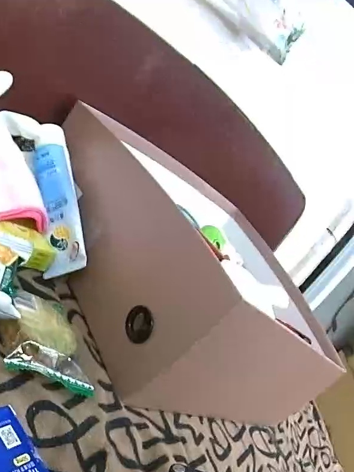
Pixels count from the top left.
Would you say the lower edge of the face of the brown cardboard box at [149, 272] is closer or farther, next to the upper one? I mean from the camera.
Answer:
closer
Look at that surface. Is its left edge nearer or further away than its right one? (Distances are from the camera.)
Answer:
further away
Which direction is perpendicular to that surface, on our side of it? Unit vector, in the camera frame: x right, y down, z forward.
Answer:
x=-0.58, y=-0.30, z=-0.76
